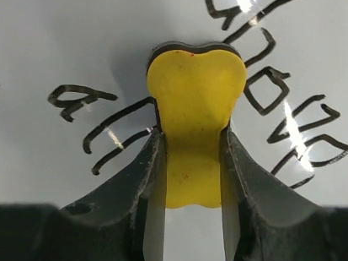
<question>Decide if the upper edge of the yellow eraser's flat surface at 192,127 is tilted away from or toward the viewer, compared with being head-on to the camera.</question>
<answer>Toward the viewer</answer>
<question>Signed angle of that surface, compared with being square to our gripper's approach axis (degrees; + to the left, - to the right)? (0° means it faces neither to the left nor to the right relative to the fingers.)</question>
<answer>-3</answer>
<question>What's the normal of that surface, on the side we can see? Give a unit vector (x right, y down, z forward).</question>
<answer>x=-0.01, y=0.49, z=-0.87</answer>
